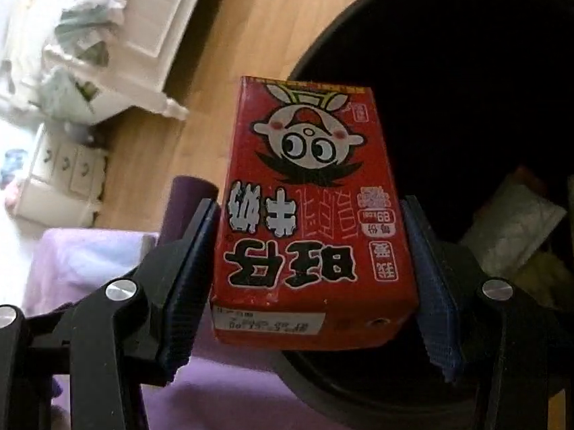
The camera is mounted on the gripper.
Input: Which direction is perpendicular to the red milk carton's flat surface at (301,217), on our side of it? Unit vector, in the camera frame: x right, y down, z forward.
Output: [0.00, -0.54, -0.84]
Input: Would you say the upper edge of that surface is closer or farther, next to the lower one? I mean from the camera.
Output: farther
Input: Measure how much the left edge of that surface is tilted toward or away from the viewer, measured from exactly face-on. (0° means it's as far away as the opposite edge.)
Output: 2° toward
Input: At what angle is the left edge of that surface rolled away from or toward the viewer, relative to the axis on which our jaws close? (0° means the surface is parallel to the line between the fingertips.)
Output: 1° toward
